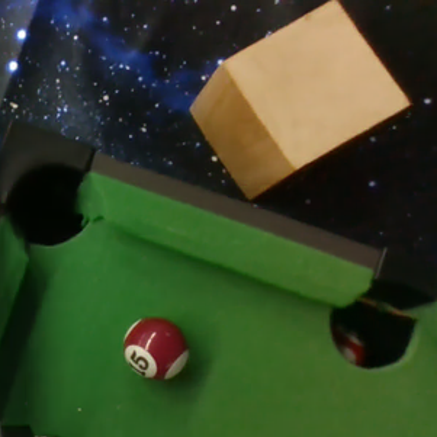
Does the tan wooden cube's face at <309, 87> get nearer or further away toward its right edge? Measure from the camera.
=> Further away.
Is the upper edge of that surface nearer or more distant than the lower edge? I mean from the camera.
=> More distant.
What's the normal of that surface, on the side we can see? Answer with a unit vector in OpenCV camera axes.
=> x=0.26, y=-0.21, z=-0.94
